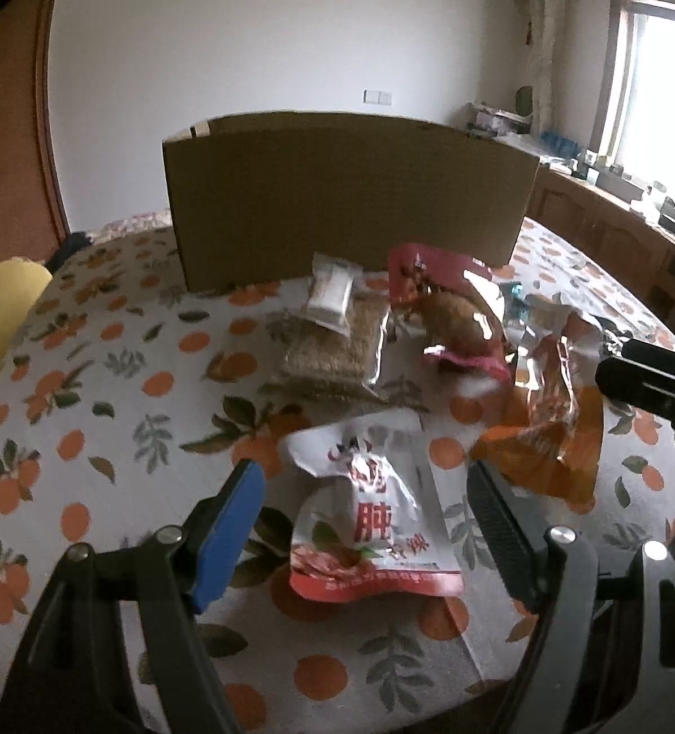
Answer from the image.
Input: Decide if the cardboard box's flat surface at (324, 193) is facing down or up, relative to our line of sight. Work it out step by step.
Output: Normal (right, down, forward): (0.25, 0.72, -0.65)
Result: Down
